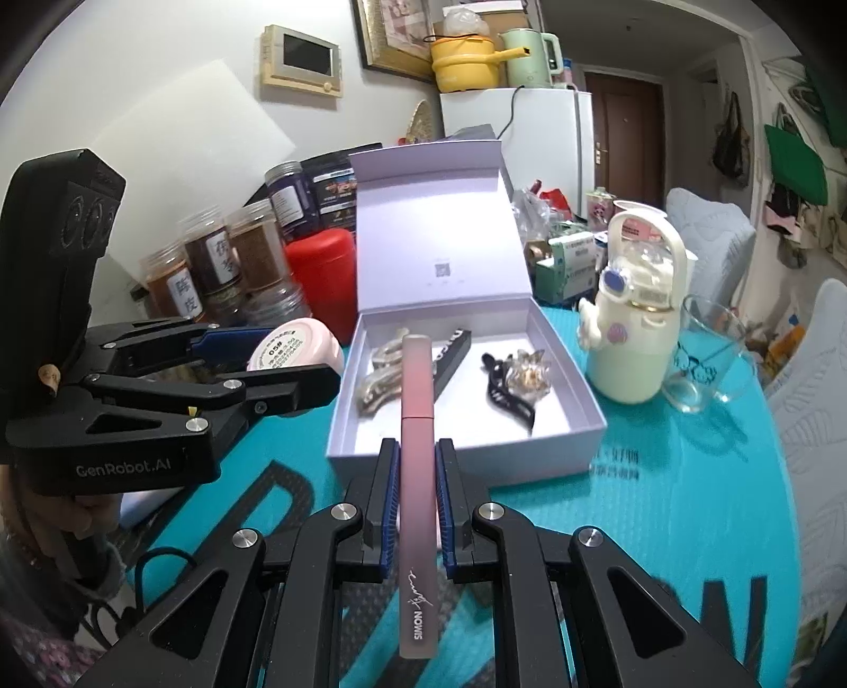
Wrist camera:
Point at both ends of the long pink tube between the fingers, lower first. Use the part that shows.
(x=419, y=662) and (x=417, y=334)
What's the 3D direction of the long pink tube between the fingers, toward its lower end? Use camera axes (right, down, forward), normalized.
[0.02, 0.78, -0.63]
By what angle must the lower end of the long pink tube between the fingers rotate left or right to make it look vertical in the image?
0°
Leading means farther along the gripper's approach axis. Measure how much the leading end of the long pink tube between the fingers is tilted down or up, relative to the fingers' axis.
39° up
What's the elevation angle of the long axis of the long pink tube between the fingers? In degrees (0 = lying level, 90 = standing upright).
16°
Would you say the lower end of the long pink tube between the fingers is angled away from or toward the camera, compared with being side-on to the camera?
Toward
